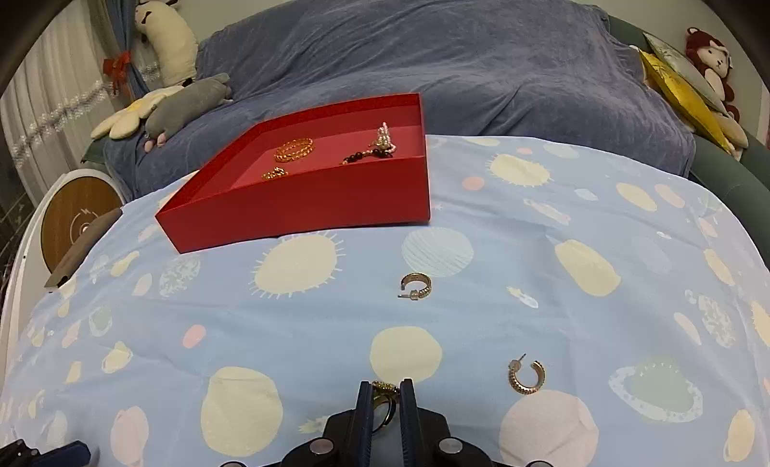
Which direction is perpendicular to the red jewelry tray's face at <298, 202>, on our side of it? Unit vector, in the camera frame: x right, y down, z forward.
(-0.08, 0.62, -0.78)
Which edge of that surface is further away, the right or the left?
The left edge.
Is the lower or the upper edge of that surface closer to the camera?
The upper edge.
